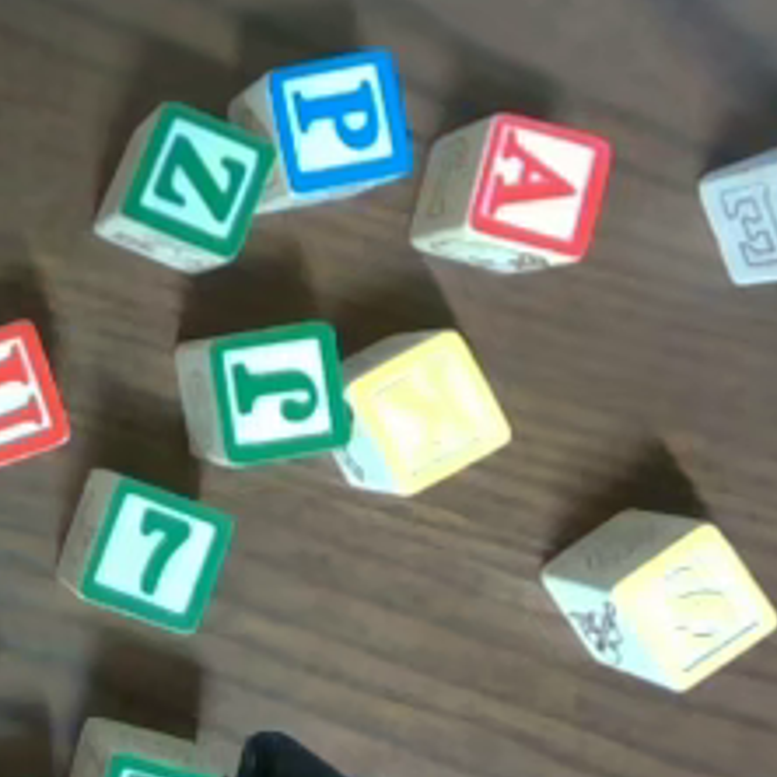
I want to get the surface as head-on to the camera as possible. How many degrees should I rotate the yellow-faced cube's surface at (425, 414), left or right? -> turn it left by 26 degrees
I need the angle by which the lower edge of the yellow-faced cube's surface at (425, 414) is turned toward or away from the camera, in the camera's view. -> away by 2 degrees
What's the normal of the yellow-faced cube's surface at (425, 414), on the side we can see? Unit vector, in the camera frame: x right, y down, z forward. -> [0.41, 0.01, -0.91]
